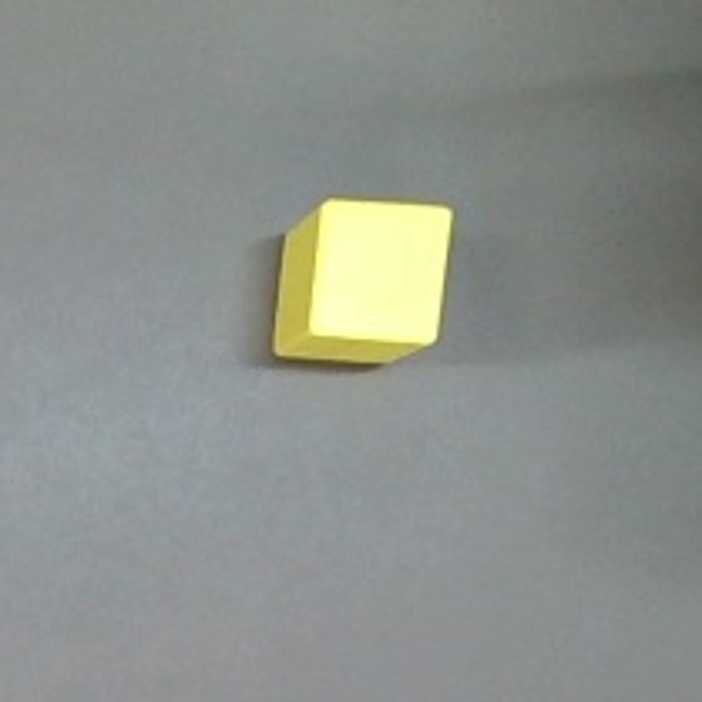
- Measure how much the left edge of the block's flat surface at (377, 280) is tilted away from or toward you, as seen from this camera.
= 18 deg toward.
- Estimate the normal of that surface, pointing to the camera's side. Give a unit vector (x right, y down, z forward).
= x=0.30, y=-0.08, z=-0.95
